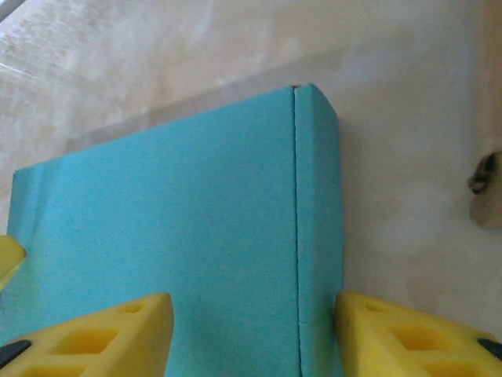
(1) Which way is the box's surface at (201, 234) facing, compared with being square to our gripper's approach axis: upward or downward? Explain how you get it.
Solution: Normal (right, down, forward): x=-0.52, y=-0.12, z=-0.85
Fingers: x=0.00, y=-0.43, z=0.91
Result: upward
